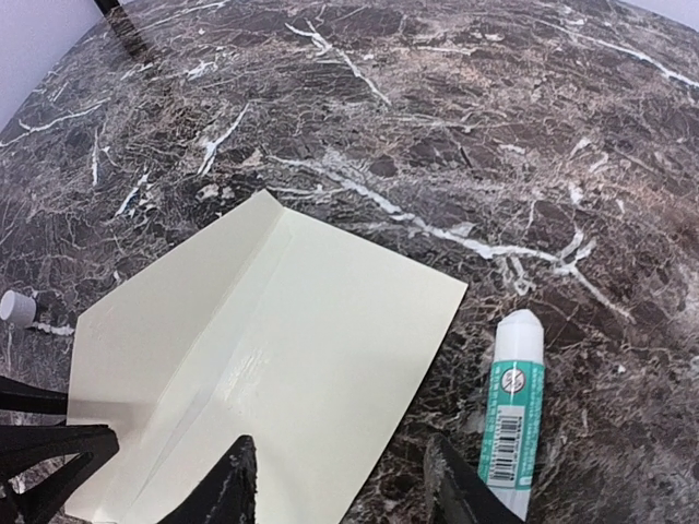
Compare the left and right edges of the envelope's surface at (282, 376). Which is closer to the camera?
The right edge.
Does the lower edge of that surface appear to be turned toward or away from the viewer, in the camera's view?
Toward the viewer.
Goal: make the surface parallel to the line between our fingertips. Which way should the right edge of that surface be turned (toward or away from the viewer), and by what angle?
Turn it away from the viewer by 9 degrees.
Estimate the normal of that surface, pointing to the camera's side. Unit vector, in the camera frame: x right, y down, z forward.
x=-0.15, y=-0.43, z=-0.89
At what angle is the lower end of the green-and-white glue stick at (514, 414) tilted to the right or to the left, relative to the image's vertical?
To the left by 5 degrees.
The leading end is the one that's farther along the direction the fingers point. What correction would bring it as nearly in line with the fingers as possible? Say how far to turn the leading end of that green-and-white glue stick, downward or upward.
Turn it downward by 39 degrees.
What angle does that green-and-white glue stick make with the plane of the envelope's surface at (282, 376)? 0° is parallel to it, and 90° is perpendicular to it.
1 degree.
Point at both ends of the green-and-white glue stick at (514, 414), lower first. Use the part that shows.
(501, 519) and (518, 310)
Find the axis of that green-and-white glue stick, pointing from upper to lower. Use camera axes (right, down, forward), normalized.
x=-0.16, y=0.89, z=-0.42
